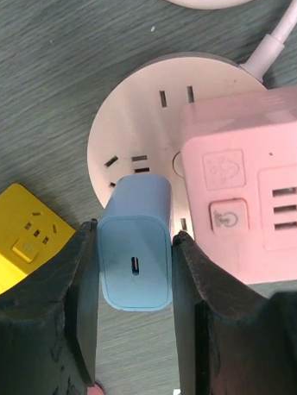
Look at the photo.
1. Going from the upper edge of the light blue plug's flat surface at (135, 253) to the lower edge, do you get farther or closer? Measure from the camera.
Farther
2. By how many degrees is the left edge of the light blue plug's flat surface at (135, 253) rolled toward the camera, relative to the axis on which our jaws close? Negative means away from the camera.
-7
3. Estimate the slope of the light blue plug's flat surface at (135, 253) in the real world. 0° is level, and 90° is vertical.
10 degrees
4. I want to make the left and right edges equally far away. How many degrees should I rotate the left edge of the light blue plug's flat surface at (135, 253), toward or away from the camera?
Turn it 9 degrees toward the camera
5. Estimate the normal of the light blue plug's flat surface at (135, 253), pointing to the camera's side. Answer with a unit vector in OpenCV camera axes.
(-0.11, 0.25, -0.96)
